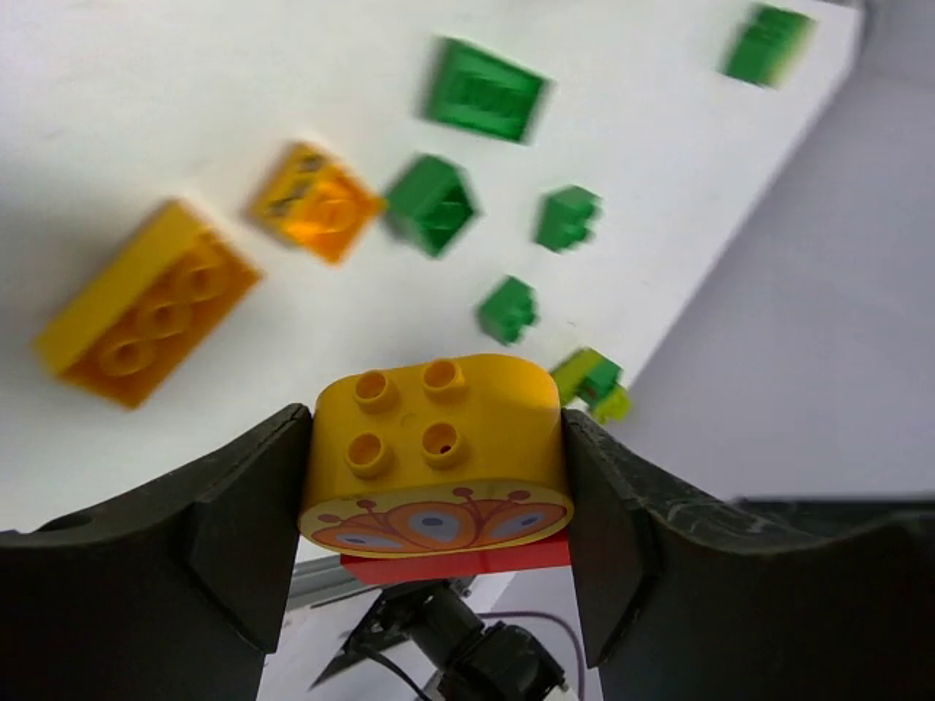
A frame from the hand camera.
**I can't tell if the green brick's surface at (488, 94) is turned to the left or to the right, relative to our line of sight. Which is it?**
right

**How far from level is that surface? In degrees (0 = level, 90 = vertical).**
2°

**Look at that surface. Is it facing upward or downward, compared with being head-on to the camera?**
down

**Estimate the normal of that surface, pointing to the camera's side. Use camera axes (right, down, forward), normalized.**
x=0.69, y=0.52, z=-0.50

